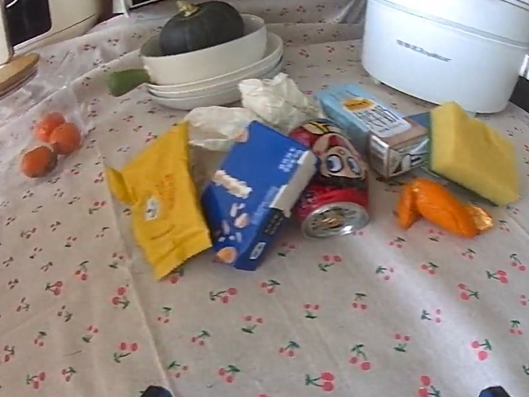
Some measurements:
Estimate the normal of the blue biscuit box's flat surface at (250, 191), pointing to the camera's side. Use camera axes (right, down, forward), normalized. [-0.53, -0.30, -0.80]
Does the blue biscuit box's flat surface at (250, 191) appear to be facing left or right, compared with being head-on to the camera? Left.
